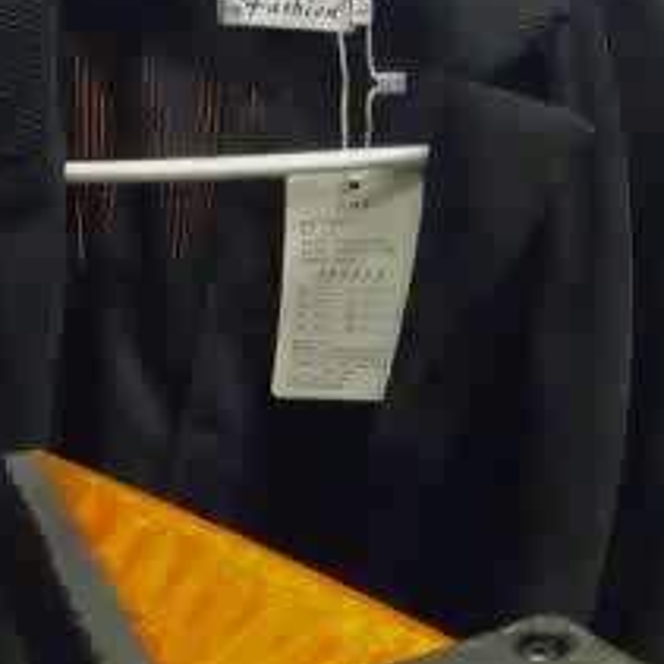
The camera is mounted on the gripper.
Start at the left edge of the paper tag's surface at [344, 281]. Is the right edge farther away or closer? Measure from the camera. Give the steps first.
Normal (right, down, forward): x=-0.22, y=0.11, z=-0.97
Result: Closer
